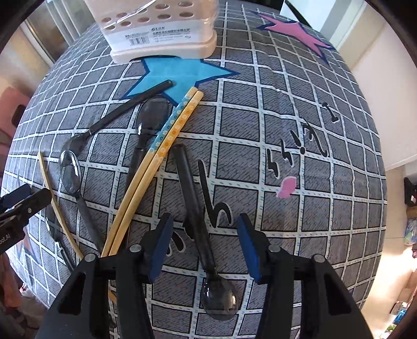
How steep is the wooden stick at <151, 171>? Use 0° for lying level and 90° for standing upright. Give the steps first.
Ends: lower <111, 255>; upper <201, 91>
Axis, upper to lower (right, down, forward): [-0.43, 0.86, -0.27]
Up: [0.03, -0.26, -0.97]
Result: 2 degrees

